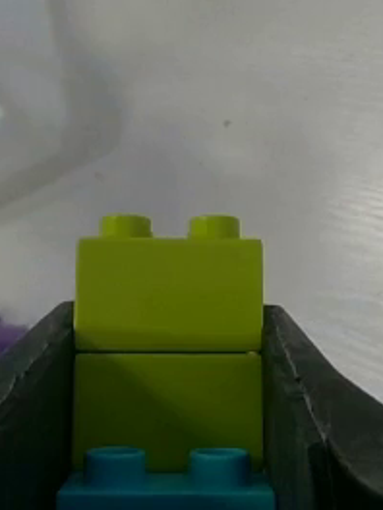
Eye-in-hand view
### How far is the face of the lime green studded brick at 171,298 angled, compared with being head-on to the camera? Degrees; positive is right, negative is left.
-1

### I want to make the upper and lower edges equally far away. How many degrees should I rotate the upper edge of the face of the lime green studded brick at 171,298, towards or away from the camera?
Turn it 12° towards the camera.

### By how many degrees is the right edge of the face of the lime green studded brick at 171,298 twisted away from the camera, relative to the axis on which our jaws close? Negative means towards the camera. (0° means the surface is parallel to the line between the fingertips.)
2

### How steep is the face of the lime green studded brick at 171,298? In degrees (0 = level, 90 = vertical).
33°.

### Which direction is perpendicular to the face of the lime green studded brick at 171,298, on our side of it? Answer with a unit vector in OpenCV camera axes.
x=0.01, y=-0.26, z=-0.96

